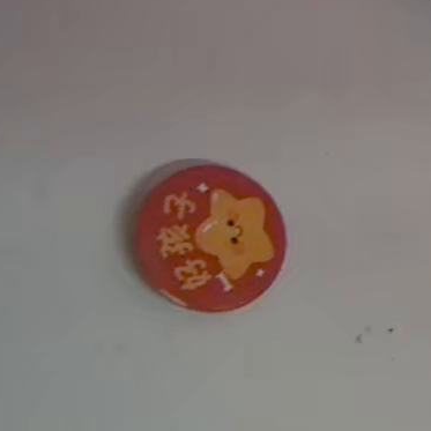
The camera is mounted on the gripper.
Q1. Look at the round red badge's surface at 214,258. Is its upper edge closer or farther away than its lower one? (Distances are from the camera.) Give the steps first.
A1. Normal (right, down, forward): (0.63, -0.33, -0.70)
Result: farther away

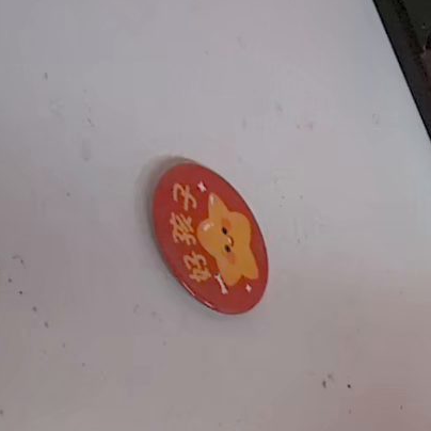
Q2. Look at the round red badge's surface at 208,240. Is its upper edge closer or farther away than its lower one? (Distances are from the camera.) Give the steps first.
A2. Normal (right, down, forward): (0.59, -0.39, -0.70)
Result: farther away

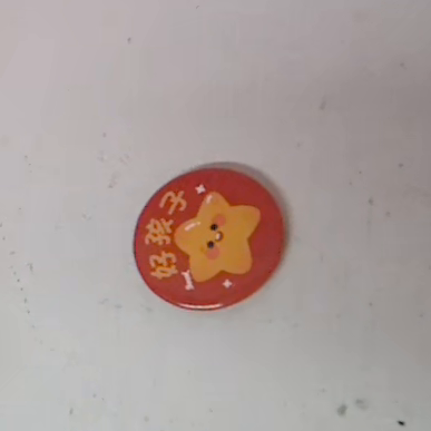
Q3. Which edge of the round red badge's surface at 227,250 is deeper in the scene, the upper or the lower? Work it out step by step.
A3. Normal (right, down, forward): (-0.28, -0.35, -0.90)
Result: upper

